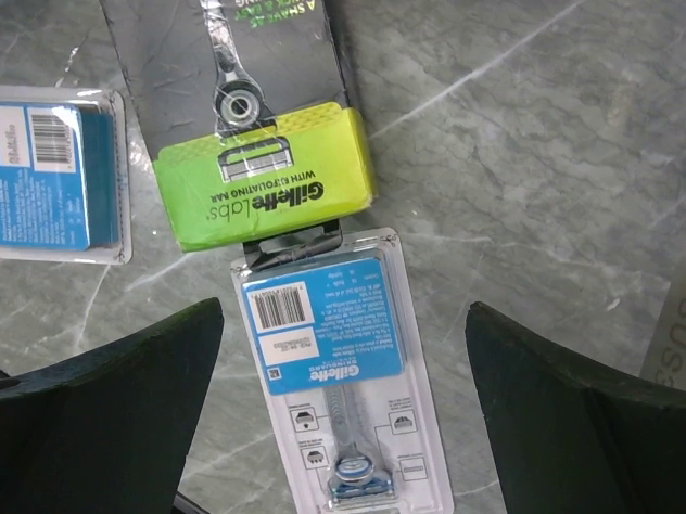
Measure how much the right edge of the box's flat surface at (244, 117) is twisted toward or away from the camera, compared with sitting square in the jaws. 3 deg toward the camera.
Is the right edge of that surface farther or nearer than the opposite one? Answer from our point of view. Nearer.
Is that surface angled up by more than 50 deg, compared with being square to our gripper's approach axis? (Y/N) N
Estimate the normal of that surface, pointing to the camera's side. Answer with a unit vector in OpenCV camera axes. [-0.10, 0.19, -0.98]
